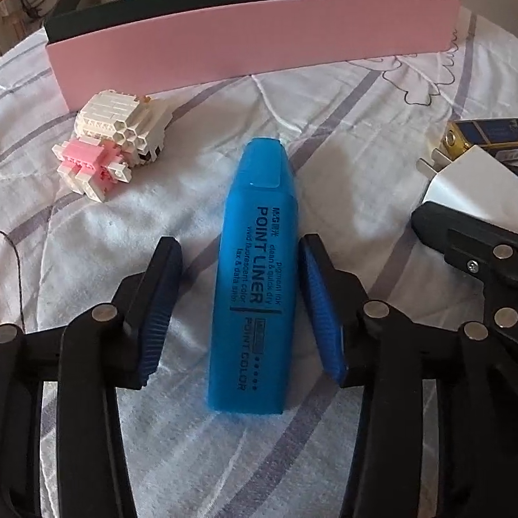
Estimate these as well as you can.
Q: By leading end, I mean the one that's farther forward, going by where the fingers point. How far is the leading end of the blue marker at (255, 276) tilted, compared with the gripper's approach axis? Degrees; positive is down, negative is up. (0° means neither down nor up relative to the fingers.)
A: -36
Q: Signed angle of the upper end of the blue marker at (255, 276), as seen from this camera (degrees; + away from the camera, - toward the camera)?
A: 22
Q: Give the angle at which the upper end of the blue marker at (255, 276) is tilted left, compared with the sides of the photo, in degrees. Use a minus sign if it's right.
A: -4
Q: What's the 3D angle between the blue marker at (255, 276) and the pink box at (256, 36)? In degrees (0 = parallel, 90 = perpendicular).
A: 70°
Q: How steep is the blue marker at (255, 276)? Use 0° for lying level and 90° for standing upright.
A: 8°
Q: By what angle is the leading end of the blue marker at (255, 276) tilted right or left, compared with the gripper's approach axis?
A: Right by 6°
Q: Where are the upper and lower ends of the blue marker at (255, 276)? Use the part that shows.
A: (263, 138) and (244, 412)
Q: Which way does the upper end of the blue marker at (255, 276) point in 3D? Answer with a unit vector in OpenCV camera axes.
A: (0.05, -0.93, 0.37)
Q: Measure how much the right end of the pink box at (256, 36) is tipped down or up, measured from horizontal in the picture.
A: Up by 7°
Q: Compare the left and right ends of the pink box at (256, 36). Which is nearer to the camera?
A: Left
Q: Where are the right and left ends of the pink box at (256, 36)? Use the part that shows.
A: (462, 24) and (52, 78)
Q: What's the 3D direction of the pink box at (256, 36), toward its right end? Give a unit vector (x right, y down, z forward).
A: (0.96, -0.25, 0.14)
